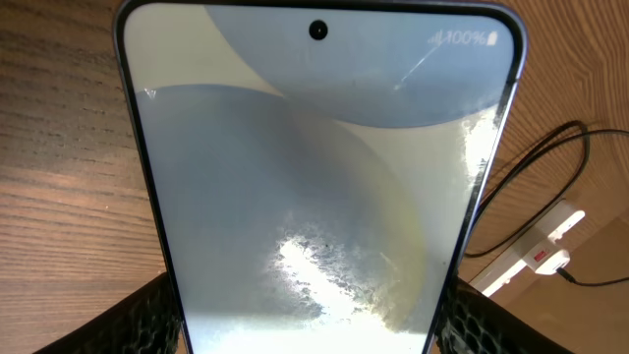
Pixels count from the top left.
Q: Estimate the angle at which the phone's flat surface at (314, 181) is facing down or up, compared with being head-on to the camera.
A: Down by 27°
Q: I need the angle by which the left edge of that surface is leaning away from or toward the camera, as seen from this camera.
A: Away by 3°
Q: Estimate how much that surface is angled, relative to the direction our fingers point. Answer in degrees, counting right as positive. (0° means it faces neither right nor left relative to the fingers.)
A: -2
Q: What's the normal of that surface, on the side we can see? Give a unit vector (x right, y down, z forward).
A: x=-0.04, y=0.43, z=-0.90
